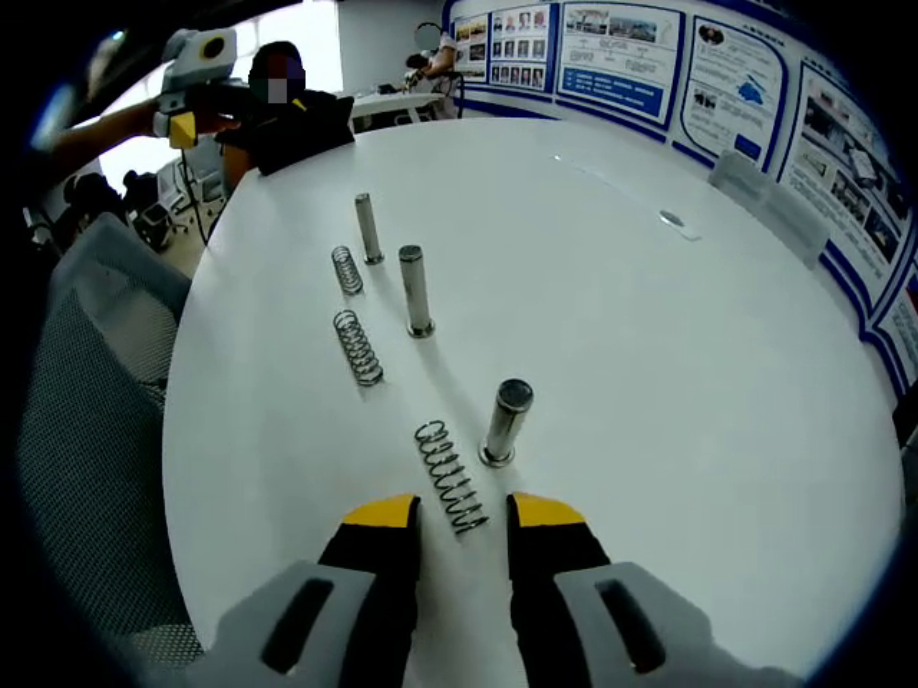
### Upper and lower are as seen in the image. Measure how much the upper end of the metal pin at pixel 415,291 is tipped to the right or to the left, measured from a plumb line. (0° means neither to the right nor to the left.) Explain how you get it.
Ends: upper 409,245; lower 422,338
Axis, lower to upper (right, down, forward): x=0.00, y=-0.61, z=-0.80
Up: x=0.00, y=-0.63, z=-0.78
Result: 0 deg

